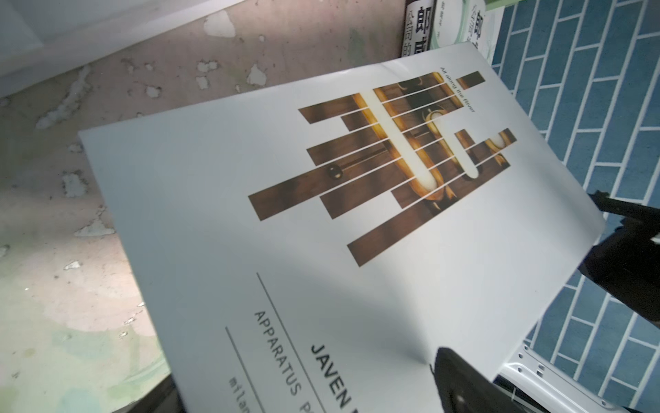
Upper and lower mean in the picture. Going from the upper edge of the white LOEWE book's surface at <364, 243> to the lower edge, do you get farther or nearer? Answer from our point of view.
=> Nearer
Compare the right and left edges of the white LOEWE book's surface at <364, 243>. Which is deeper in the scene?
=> The right edge
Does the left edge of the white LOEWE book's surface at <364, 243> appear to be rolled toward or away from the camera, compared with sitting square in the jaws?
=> Toward the camera
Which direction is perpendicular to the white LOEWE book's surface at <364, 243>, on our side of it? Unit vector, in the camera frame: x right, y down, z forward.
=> [0.33, -0.45, -0.83]
